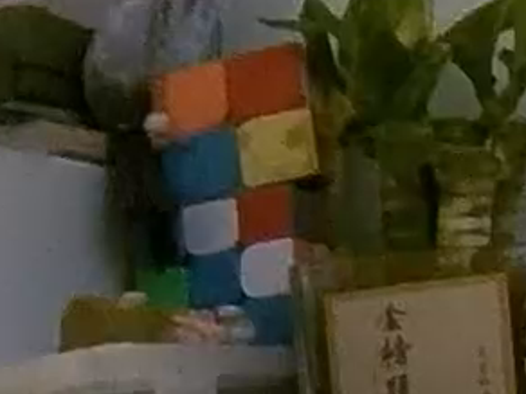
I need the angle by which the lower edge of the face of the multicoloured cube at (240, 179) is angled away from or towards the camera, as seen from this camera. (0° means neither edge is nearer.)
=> Towards by 12°
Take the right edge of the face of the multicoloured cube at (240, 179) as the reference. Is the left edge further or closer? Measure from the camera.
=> Further
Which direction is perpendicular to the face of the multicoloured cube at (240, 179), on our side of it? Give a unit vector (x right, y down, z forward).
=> [-0.30, -0.19, -0.93]
